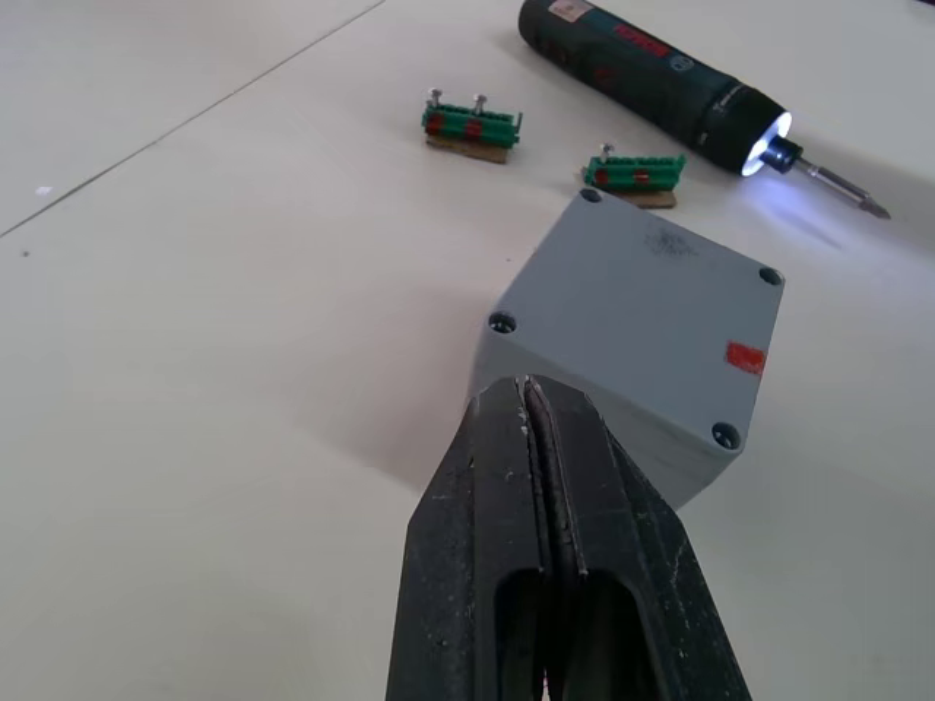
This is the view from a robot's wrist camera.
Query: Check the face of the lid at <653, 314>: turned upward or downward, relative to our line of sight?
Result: Up
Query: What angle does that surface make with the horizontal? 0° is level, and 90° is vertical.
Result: 1°
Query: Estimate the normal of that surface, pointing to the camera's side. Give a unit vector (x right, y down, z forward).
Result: (0.14, -0.61, -0.78)
